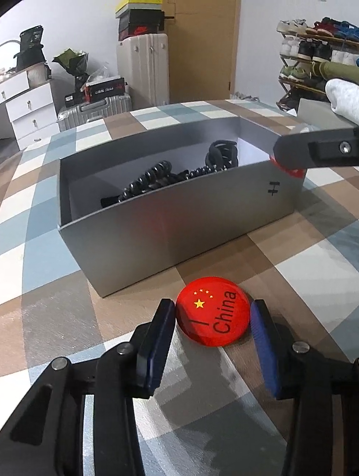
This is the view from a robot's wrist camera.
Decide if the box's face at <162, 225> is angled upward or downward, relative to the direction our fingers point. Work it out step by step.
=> Normal (right, down, forward): x=0.44, y=0.62, z=-0.65
Fingers: x=0.13, y=-0.21, z=0.97
Result: downward
